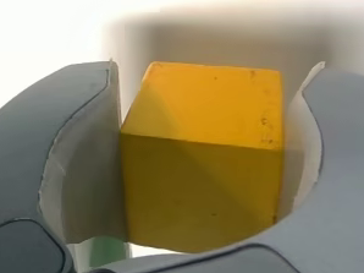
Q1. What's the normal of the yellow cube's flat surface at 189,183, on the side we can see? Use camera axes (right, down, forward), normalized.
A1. [-0.14, 0.53, -0.84]

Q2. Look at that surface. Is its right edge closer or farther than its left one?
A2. closer

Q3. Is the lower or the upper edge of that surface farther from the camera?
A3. lower

